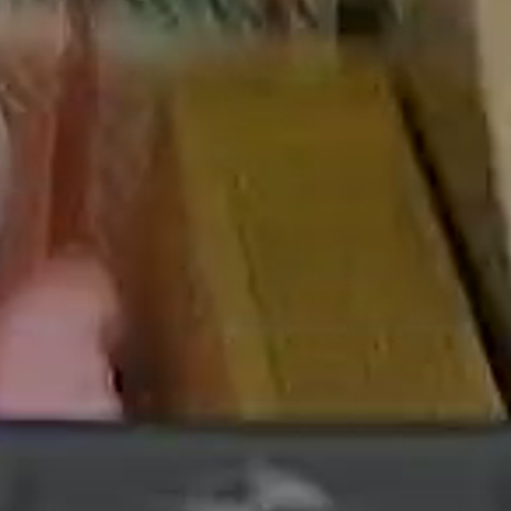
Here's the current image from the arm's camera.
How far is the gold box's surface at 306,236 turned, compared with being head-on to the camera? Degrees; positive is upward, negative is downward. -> 49
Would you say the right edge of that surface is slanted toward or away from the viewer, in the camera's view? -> away from the viewer
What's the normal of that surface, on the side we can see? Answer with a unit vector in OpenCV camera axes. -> [0.11, -0.75, -0.66]
